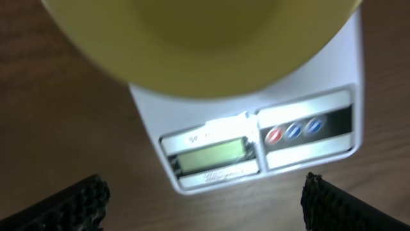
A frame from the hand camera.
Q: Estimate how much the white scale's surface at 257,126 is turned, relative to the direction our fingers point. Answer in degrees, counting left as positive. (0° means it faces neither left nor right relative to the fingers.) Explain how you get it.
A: Normal (right, down, forward): [0.00, 0.39, -0.92]
Fingers: [0.01, -0.44, 0.90]
Result: -1
